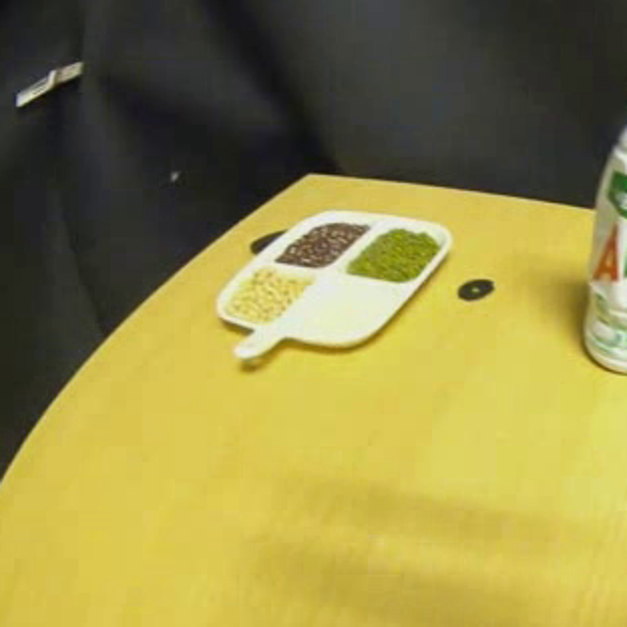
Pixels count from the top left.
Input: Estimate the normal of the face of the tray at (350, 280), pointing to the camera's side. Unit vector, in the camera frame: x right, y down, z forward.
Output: x=-0.23, y=-0.76, z=-0.61
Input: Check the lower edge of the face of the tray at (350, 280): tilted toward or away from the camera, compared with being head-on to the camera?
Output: Toward the camera
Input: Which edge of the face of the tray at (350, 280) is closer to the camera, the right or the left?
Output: The right edge
